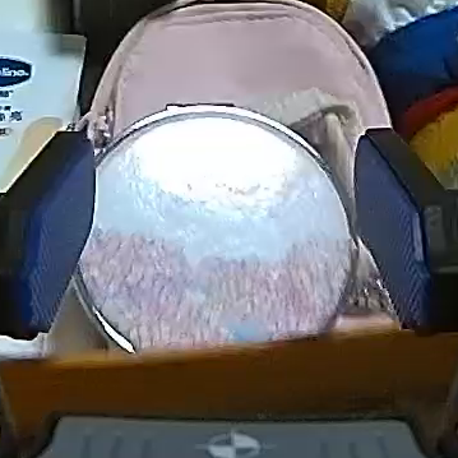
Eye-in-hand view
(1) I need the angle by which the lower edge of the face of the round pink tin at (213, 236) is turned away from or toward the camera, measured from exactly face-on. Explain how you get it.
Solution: Normal (right, down, forward): (0.12, -0.34, -0.93)
Result: Toward by 19°
